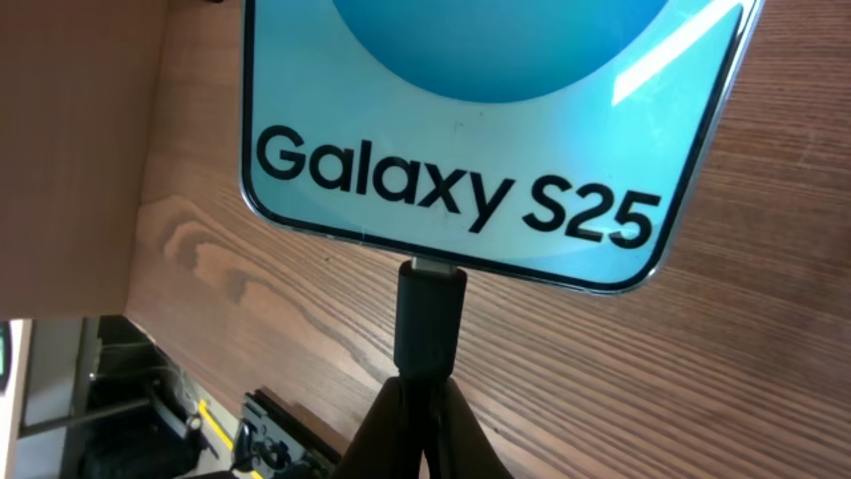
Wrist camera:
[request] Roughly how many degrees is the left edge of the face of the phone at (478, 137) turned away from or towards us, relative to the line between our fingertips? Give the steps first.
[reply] Normal (right, down, forward): (-0.15, 0.29, -0.95)
Line between the fingertips: (1.00, 0.01, 0.00)
Result: 9 degrees away
